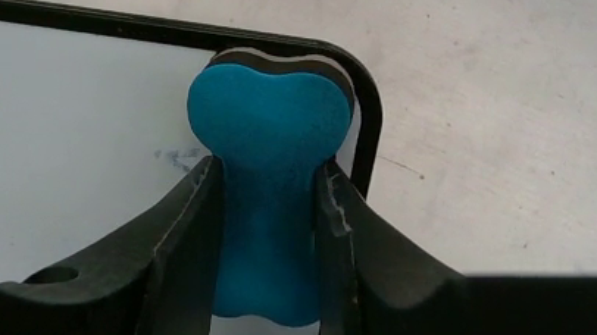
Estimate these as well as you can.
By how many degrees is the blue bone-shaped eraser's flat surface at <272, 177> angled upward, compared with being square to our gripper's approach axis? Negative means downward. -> 39
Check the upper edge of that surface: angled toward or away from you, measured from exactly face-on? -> toward
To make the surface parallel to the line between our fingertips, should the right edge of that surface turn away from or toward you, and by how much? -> turn it away from me by 4°
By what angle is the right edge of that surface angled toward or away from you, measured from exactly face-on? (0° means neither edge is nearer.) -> toward by 6°
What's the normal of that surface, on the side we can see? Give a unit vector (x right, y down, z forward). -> (-0.06, 0.31, -0.95)
